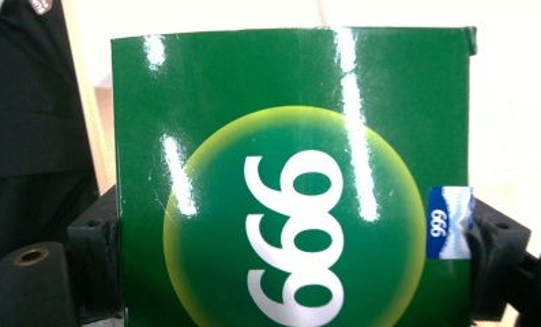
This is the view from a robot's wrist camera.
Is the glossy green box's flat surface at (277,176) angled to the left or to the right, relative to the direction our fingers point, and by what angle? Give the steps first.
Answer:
Normal (right, down, forward): [0.03, 0.07, -1.00]
Fingers: [-0.07, -0.30, 0.95]
Result: 2° to the left
